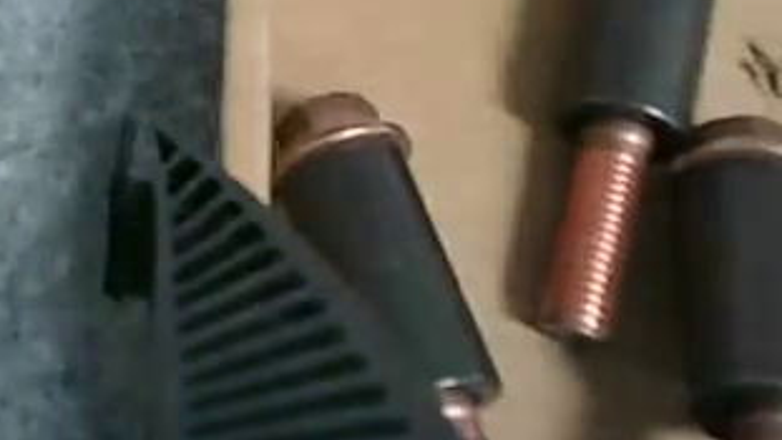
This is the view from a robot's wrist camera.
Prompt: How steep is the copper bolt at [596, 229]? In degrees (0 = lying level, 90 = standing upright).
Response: 6°

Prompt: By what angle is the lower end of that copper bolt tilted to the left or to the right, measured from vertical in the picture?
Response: 14° to the left

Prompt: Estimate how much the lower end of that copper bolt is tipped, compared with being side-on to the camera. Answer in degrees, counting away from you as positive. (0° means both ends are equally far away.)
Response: -20

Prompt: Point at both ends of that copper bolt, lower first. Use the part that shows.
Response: [568, 341] and [623, 118]

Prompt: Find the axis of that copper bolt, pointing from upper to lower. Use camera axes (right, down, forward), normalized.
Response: [-0.31, 0.90, -0.31]

